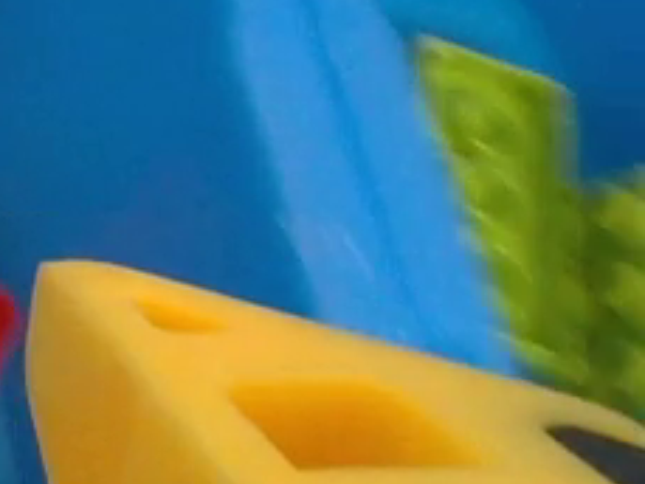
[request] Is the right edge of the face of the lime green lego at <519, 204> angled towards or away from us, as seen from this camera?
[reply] away from us
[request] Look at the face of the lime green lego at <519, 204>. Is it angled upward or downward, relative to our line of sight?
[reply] upward
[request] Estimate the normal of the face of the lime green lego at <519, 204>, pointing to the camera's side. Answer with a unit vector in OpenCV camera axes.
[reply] [0.44, -0.23, -0.87]
